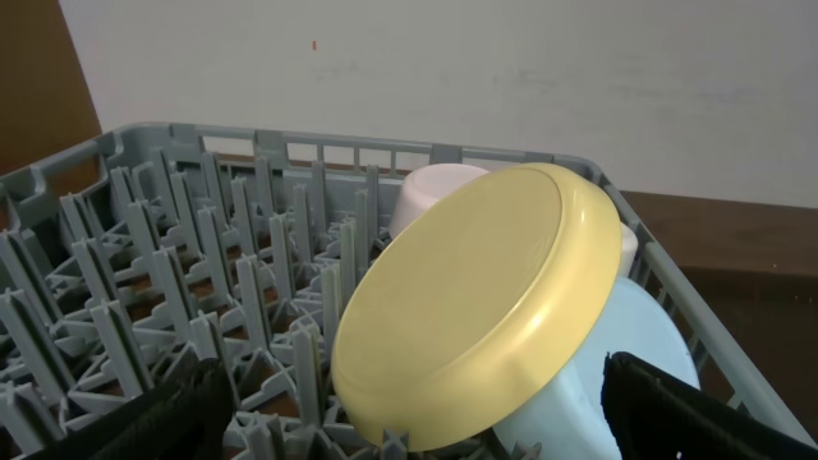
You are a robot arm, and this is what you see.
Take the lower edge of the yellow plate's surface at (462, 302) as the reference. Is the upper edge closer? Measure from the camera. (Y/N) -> N
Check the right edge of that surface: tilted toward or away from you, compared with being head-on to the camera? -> toward
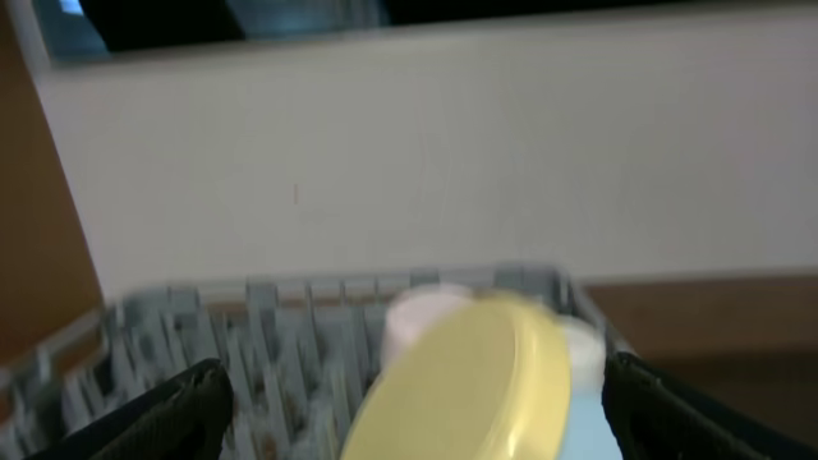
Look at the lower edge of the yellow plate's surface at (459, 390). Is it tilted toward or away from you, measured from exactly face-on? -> toward
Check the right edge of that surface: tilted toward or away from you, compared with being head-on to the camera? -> toward
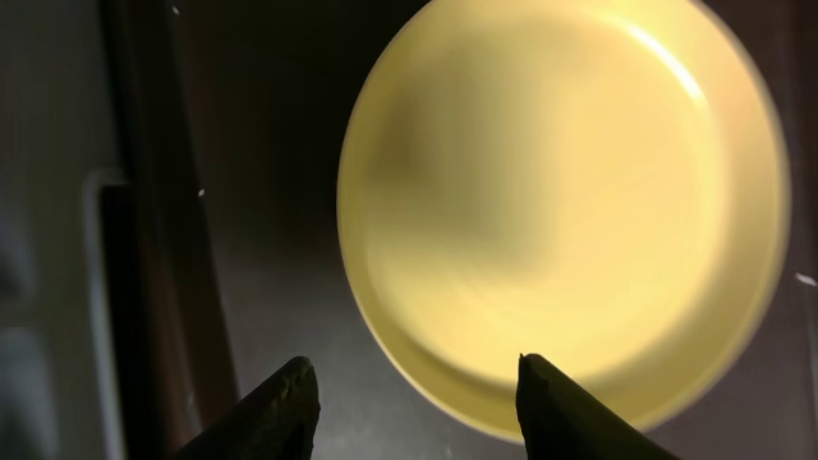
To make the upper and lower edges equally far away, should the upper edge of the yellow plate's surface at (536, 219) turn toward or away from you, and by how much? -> turn it 2 degrees away from me
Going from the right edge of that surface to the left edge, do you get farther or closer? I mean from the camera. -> closer
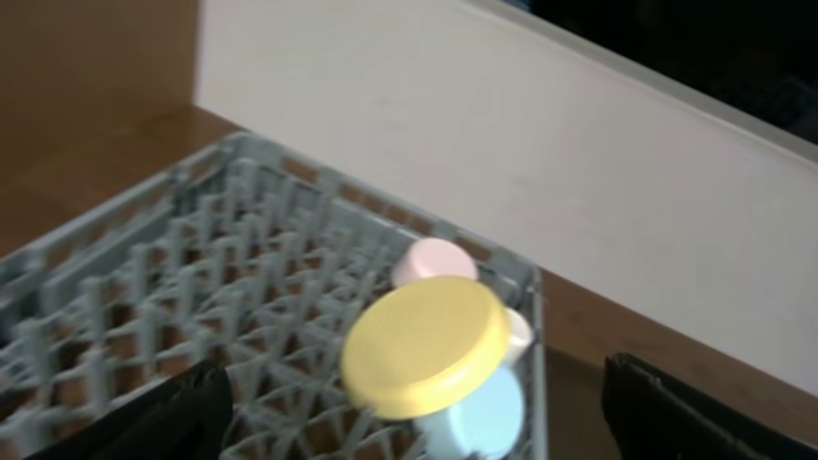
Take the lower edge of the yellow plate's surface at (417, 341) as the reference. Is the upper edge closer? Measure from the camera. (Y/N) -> N
